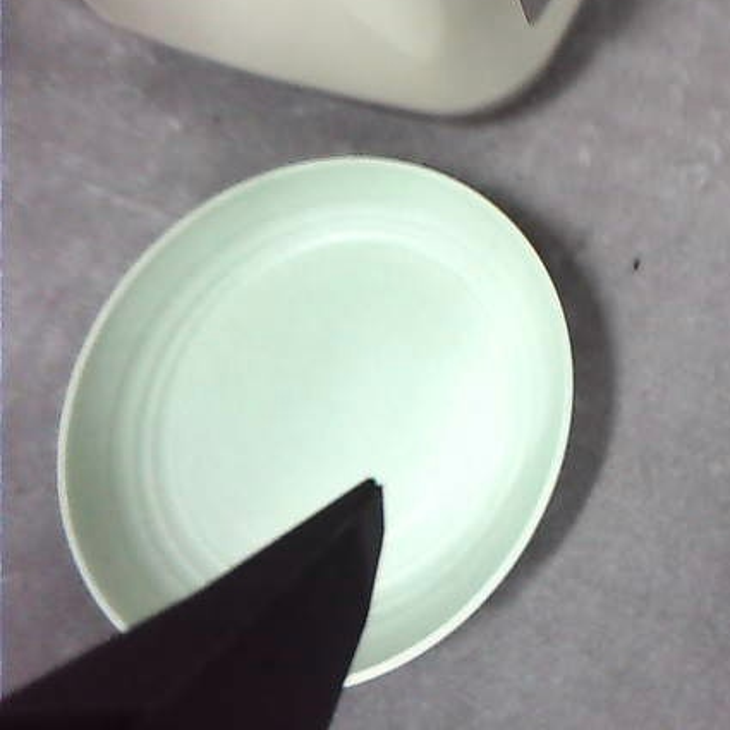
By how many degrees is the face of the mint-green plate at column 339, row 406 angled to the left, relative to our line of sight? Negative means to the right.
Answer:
24
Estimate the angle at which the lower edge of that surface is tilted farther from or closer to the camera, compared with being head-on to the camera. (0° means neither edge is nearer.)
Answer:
Closer by 15 degrees.
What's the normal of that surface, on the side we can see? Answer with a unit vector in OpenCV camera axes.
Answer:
x=-0.37, y=-0.28, z=-0.88
